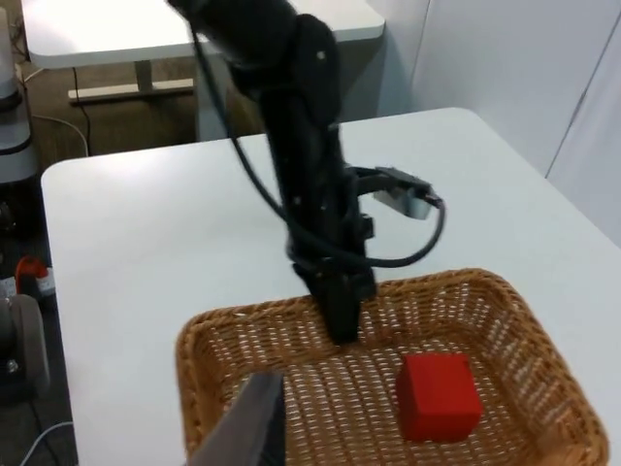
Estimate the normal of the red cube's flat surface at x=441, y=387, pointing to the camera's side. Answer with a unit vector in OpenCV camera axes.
x=0.08, y=-0.71, z=-0.70
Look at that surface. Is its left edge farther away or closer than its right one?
Closer.
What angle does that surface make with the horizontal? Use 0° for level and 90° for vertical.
3°.
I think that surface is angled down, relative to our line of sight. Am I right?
No.
